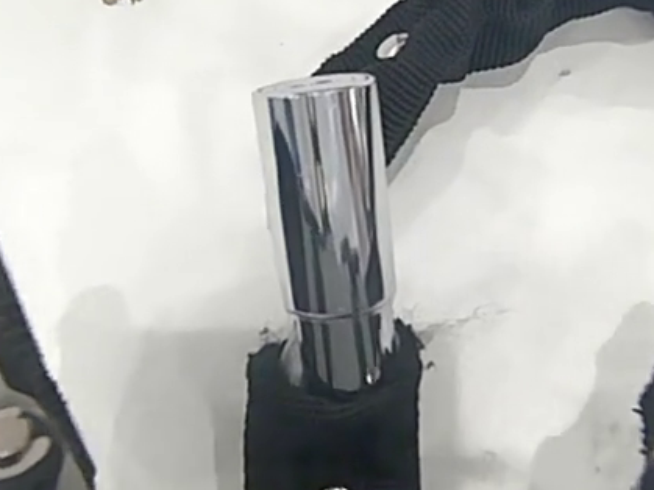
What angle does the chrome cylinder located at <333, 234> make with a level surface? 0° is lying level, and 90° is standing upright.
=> 23 degrees
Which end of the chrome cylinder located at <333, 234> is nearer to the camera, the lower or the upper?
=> Upper
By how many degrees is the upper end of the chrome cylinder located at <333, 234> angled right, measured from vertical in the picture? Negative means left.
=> -3
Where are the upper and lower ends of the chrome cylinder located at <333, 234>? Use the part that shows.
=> <323, 74> and <342, 392>
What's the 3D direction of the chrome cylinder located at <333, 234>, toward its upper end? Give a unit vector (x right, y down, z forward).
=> x=-0.06, y=-0.98, z=-0.17
